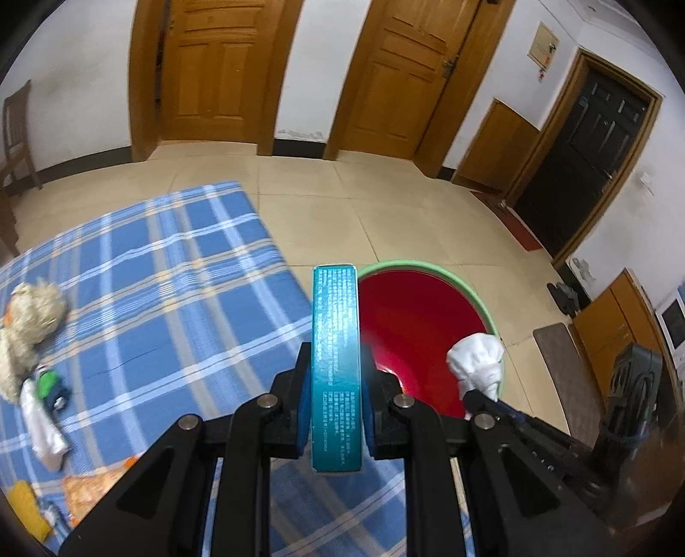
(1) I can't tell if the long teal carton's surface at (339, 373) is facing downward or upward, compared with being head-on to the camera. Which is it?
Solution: Up.
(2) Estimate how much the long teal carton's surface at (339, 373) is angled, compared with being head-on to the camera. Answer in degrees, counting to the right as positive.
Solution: 2
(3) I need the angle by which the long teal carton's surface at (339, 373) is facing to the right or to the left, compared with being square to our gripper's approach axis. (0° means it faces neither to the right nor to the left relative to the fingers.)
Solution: 1 degree right.
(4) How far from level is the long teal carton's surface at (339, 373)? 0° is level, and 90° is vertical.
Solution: 16 degrees.
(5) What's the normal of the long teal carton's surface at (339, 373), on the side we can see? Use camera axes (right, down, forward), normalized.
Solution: (0.04, -0.50, -0.86)
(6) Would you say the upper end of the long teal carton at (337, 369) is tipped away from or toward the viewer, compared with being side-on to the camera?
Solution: Away.
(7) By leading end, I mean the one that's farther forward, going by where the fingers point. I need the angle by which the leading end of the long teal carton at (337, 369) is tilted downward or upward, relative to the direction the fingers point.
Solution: 46 degrees up.
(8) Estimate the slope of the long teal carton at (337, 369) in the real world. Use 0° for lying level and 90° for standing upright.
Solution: 11 degrees.
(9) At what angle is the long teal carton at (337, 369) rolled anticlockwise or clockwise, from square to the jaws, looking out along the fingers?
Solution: 1 degree anticlockwise.
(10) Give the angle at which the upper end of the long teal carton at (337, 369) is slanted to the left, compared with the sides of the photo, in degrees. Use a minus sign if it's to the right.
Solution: 0
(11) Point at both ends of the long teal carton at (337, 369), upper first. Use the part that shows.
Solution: (336, 265) and (338, 472)
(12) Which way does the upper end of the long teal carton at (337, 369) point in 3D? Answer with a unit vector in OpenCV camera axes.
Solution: (-0.02, -0.87, 0.50)
